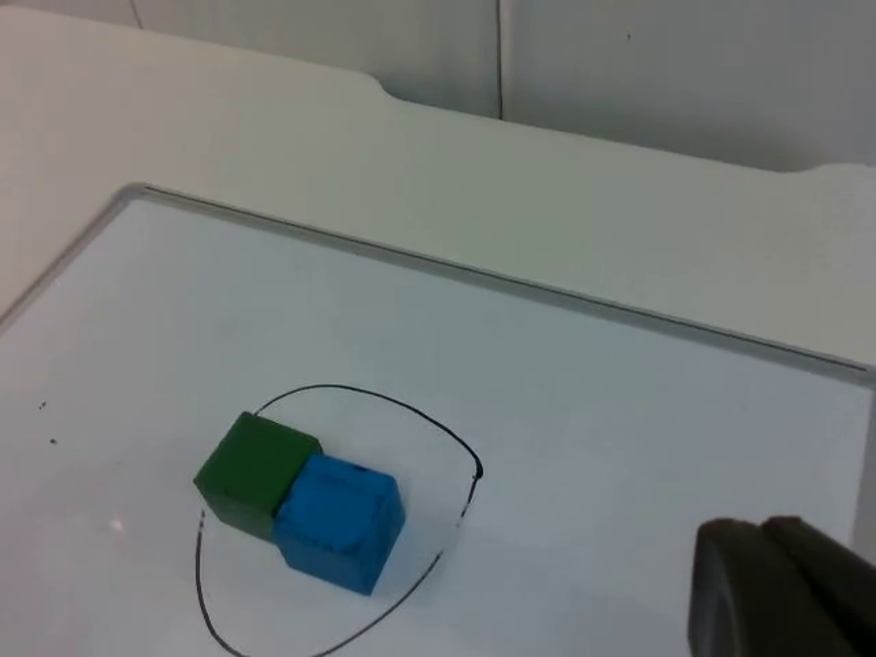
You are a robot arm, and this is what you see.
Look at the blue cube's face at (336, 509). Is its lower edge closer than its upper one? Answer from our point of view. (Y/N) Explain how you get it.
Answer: Normal (right, down, forward): [-0.07, -0.65, -0.76]
Result: Y
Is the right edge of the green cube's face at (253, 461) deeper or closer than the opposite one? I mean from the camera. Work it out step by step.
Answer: Normal (right, down, forward): [-0.07, -0.64, -0.77]
Result: closer
